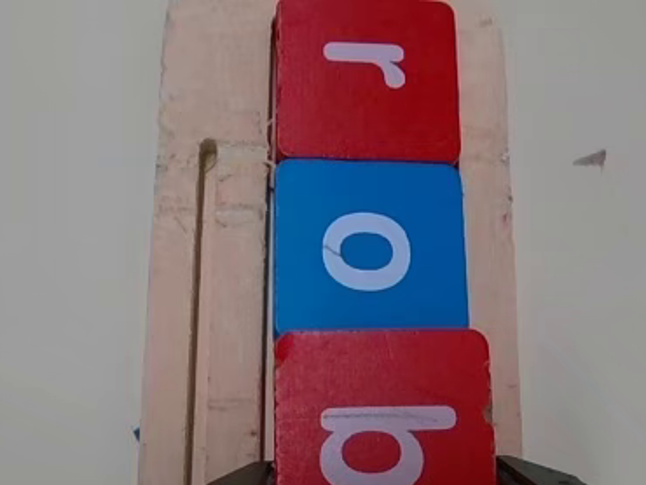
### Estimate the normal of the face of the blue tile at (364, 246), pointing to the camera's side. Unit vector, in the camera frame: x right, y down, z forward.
[0.10, -0.38, -0.92]

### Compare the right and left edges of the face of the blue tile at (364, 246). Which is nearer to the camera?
the left edge

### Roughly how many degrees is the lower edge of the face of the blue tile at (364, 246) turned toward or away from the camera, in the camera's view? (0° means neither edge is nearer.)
22 degrees toward the camera

